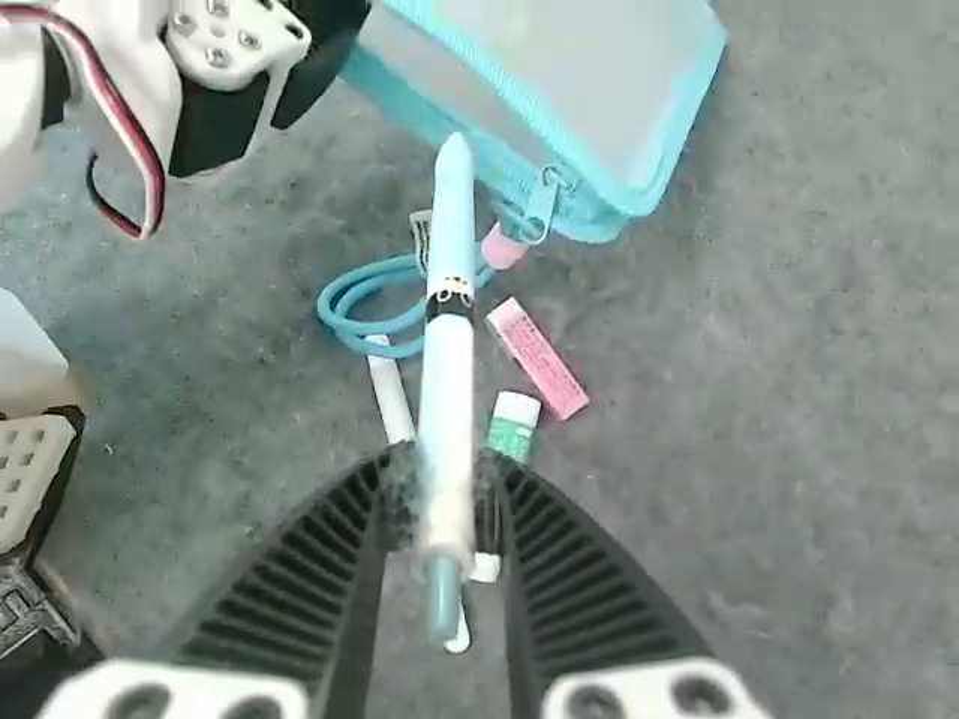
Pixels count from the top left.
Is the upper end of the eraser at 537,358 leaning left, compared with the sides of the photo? Yes.
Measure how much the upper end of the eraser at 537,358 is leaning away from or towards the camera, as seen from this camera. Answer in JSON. {"direction": "towards", "degrees": 4}
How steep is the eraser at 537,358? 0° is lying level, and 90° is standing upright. 5 deg.
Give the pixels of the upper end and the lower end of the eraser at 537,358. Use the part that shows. 500,303 and 575,412
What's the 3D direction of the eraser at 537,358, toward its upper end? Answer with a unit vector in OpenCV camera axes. (-0.57, -0.82, -0.02)
